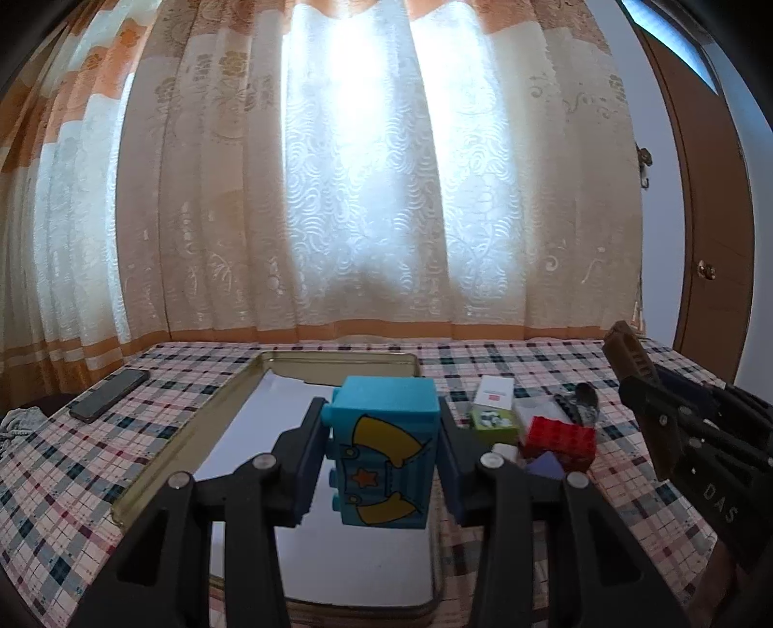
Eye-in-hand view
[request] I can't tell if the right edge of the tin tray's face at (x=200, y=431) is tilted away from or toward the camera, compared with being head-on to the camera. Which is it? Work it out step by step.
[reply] Normal (right, down, forward): (1.00, -0.02, -0.04)
Result: away
